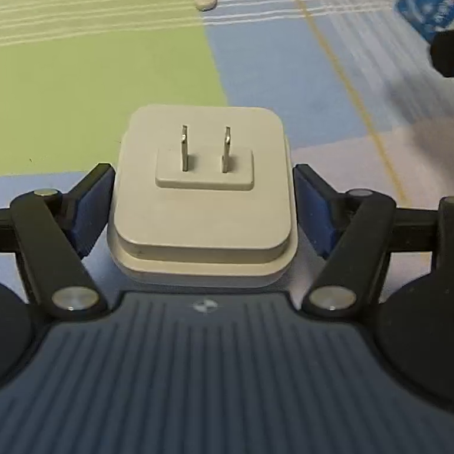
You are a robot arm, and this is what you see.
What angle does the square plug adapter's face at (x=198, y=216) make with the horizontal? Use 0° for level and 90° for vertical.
2 deg
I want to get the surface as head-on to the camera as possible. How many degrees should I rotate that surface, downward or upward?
Turn it downward by 25 deg
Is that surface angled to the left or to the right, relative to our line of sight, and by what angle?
0 deg
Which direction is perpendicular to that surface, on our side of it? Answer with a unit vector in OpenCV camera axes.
(0.06, -0.40, -0.91)
